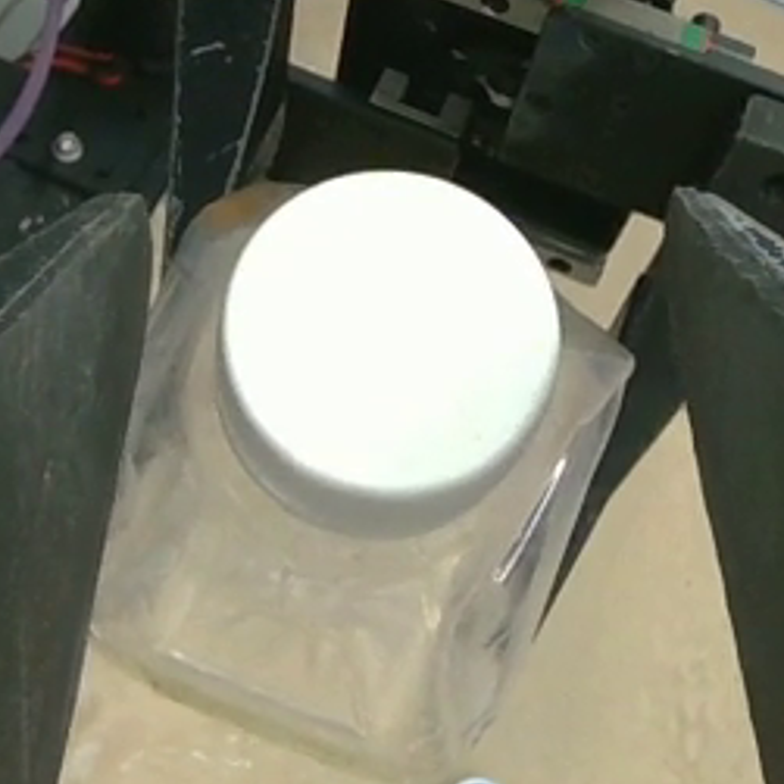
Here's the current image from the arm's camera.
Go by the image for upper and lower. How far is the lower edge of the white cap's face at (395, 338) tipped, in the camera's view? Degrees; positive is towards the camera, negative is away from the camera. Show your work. Normal (right, down, forward): [0.03, -0.23, -0.97]
Result: 16
